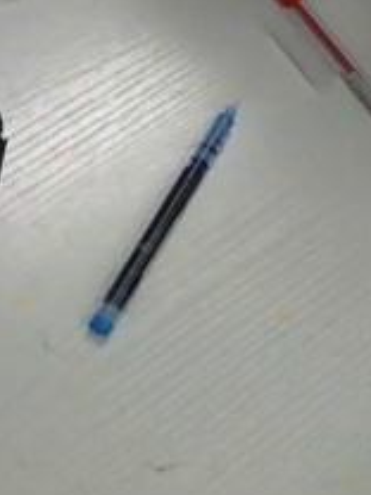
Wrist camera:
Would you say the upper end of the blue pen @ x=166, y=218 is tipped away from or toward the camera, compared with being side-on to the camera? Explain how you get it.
Ends: upper x=235, y=107; lower x=93, y=335
Axis, lower to upper (right, down, forward): (0.49, -0.82, 0.29)
Result: Away
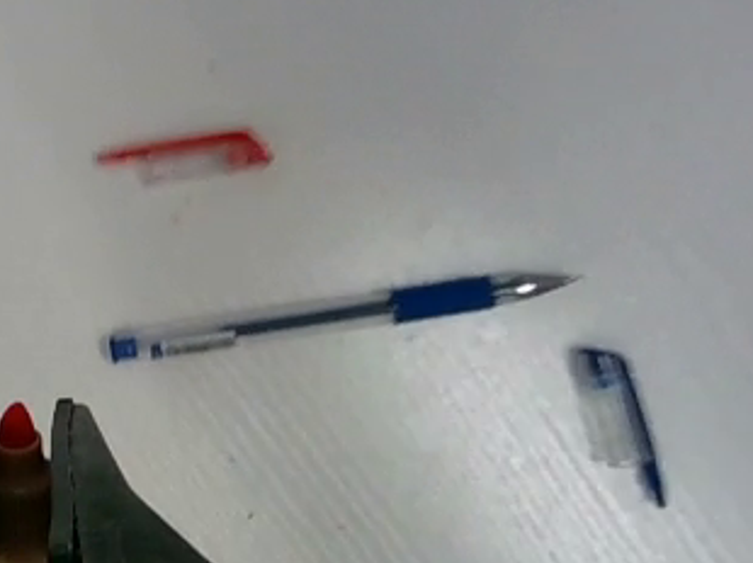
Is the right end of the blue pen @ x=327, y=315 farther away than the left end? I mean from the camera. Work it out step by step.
Ends: right x=574, y=279; left x=105, y=347
Axis, left to right (right, down, forward): (0.97, -0.15, 0.22)
Result: Yes
